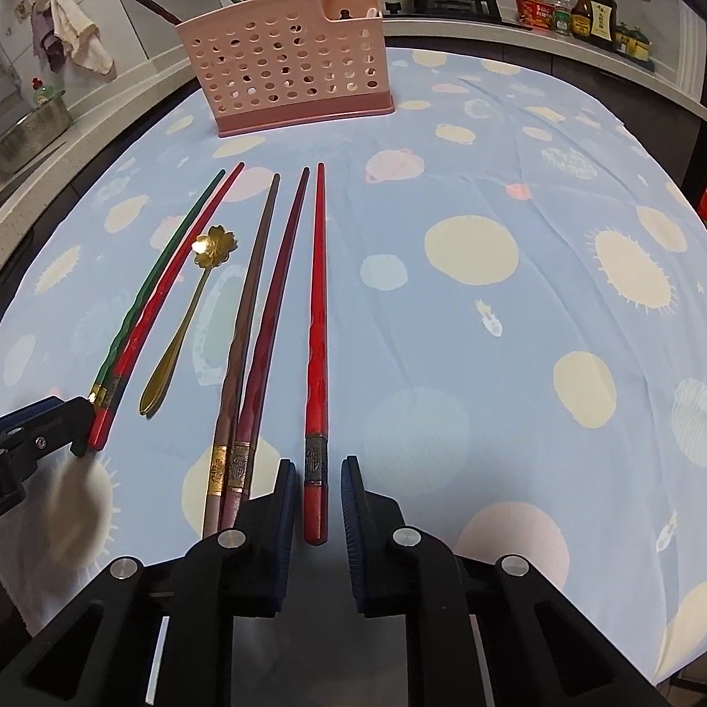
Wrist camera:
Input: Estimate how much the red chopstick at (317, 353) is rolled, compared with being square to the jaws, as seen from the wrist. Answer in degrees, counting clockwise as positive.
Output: 1
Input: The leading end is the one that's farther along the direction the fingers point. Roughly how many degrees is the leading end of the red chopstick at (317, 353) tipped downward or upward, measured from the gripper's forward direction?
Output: 48 degrees up
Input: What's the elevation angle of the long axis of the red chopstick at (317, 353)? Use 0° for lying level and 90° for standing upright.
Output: 1 degree
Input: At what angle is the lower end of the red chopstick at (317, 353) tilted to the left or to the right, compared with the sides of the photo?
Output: 1 degree left
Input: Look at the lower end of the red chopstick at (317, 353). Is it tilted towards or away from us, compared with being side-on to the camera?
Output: Towards
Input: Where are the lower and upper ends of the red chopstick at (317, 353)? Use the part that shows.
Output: (314, 545) and (321, 163)
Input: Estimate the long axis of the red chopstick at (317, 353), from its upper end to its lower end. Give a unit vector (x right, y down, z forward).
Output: [0.03, 0.85, -0.53]
